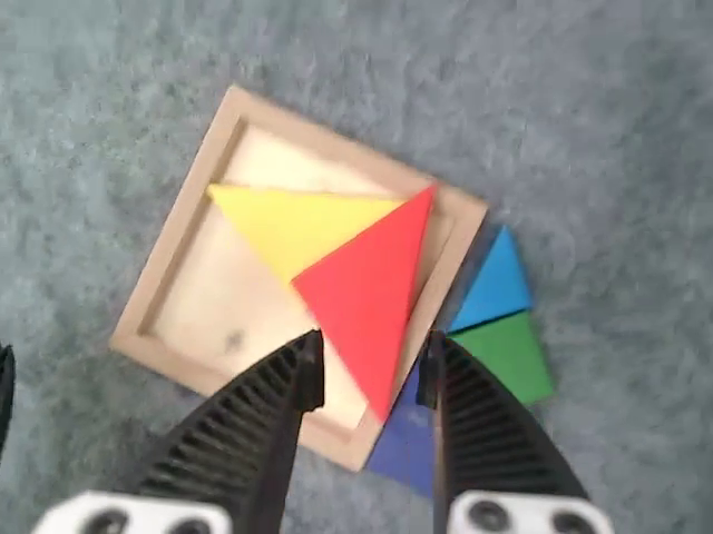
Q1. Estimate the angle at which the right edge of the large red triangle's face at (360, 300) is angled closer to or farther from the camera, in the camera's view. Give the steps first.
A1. Normal (right, down, forward): [-0.14, -0.07, -0.99]
Result: 8° closer

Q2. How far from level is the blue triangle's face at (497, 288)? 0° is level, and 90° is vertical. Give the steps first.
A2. Normal (right, down, forward): [-0.11, -0.02, -0.99]
Up: [-0.08, -0.03, -1.00]
Result: 2°

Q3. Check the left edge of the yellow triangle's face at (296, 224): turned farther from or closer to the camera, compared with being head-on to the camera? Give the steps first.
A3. Normal (right, down, forward): [-0.14, -0.01, -0.99]
Result: Farther

